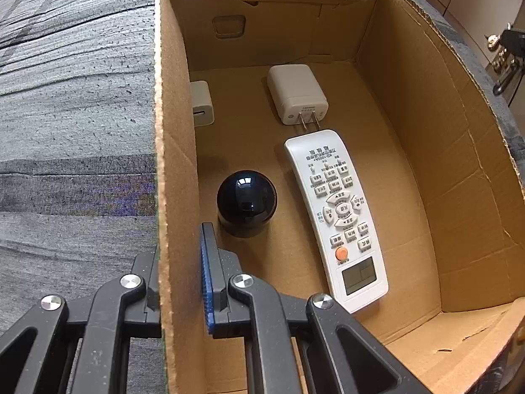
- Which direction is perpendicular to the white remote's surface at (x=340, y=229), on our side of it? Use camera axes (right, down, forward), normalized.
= [0.19, -0.24, -0.95]
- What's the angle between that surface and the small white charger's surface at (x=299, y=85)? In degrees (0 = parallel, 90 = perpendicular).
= 5 degrees
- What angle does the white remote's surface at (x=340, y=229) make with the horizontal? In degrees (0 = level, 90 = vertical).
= 7 degrees
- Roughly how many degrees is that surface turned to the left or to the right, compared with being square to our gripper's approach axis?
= to the left by 8 degrees
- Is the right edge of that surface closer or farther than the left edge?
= farther
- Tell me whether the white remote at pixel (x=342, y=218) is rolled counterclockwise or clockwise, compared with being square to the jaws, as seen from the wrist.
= counterclockwise
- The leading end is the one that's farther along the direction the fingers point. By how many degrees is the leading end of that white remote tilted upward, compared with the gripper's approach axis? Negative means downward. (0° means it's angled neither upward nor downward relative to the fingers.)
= 52
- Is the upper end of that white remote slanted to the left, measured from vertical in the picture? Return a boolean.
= true
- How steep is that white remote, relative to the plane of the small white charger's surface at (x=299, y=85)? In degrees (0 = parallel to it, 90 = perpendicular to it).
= 5 degrees
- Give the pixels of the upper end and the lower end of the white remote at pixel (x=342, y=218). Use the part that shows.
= (x=309, y=129) and (x=363, y=309)
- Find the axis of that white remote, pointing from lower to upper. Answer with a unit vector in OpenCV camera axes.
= [-0.30, -0.94, 0.17]
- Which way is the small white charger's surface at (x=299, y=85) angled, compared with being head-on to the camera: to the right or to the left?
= to the right
